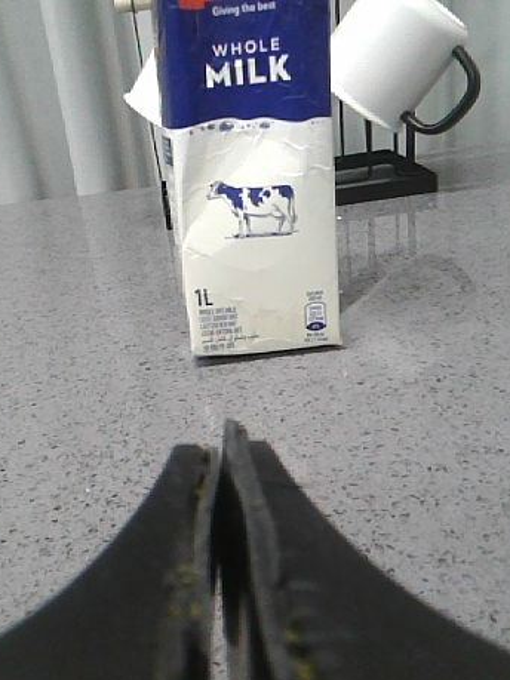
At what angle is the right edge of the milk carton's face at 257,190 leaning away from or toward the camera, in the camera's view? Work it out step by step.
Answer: Normal (right, down, forward): x=0.02, y=0.37, z=-0.93
Result: away from the camera by 1 degree
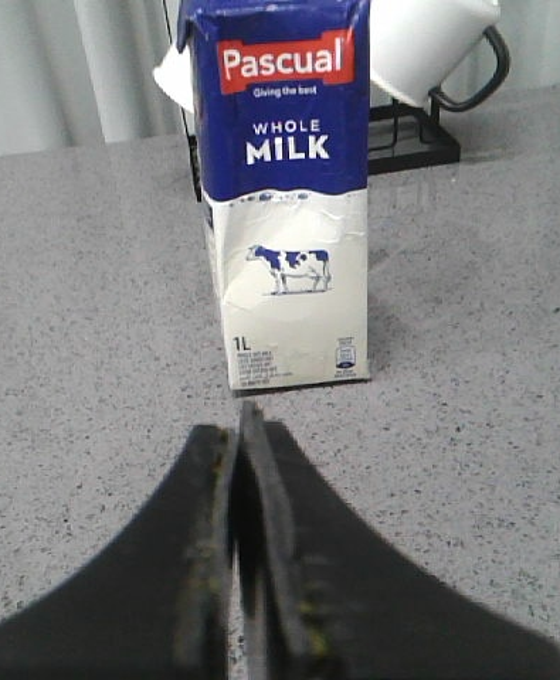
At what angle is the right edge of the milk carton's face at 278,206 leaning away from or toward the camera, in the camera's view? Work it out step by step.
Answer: Normal (right, down, forward): x=0.02, y=0.54, z=-0.84
Result: away from the camera by 1 degree
